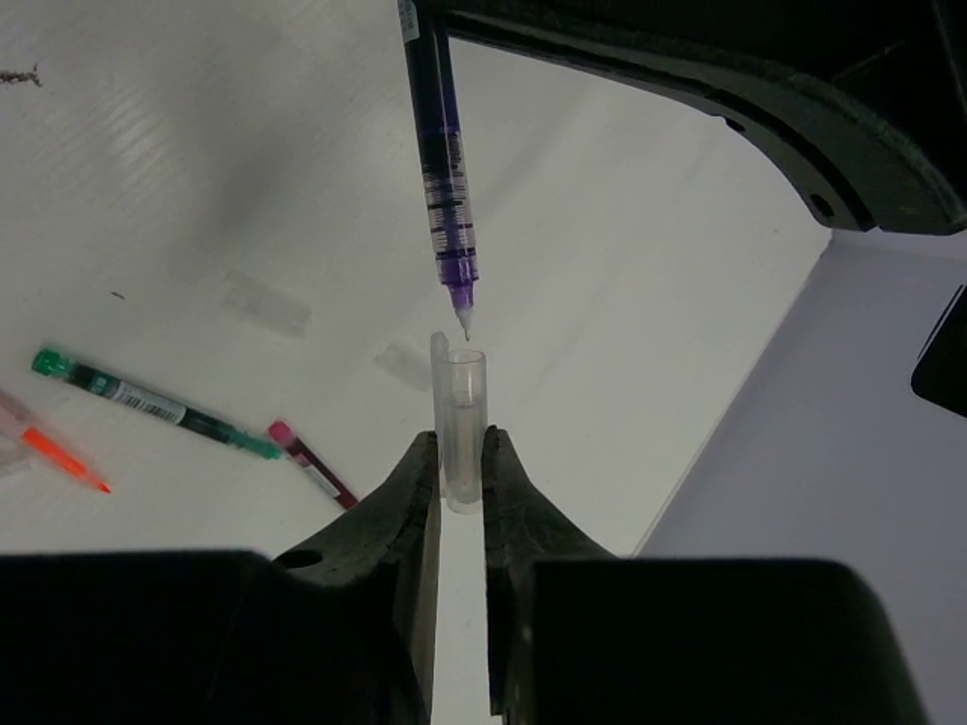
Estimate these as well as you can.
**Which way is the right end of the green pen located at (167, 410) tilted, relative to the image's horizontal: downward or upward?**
Down.

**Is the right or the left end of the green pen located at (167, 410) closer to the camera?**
Left.

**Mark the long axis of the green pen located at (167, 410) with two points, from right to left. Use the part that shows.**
(280, 455) and (35, 357)

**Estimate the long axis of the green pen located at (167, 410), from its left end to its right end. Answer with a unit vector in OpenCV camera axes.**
(0.51, 0.42, 0.75)

